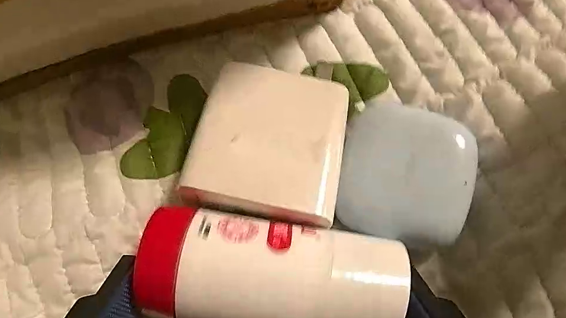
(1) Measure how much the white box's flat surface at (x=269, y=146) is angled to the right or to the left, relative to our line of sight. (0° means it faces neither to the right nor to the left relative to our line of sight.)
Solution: 6° right
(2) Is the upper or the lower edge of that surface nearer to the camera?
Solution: Lower
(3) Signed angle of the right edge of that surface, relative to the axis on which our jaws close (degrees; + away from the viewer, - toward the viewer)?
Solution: 4
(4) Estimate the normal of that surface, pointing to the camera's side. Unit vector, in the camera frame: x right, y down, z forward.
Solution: [0.13, -0.45, -0.88]
